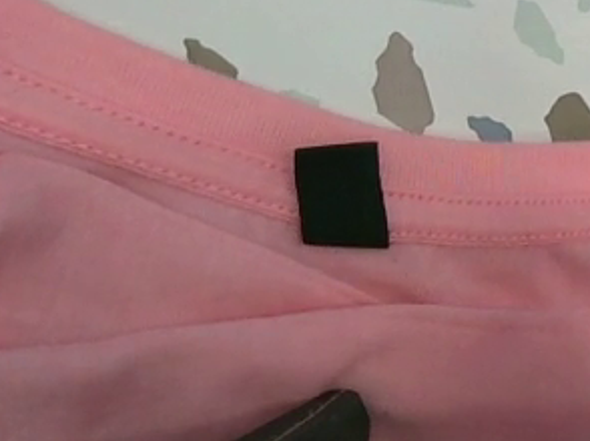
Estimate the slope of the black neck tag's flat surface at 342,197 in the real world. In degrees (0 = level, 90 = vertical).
12 degrees.
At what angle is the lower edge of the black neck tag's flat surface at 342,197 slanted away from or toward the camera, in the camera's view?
2 degrees away from the camera.
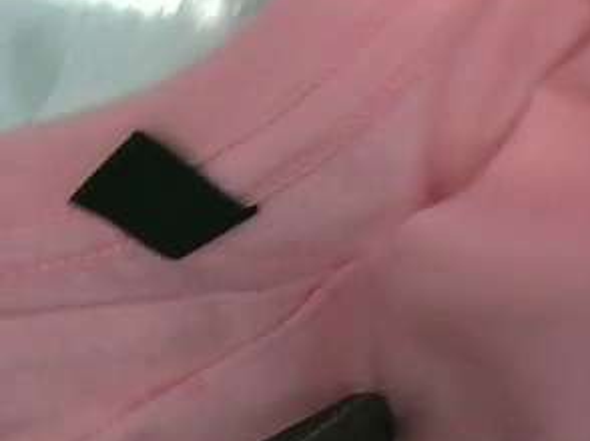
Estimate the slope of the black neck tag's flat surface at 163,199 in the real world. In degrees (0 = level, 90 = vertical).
2 degrees.
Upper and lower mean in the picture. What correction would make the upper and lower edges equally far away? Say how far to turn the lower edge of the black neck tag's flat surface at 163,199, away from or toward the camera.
Turn it 9 degrees toward the camera.
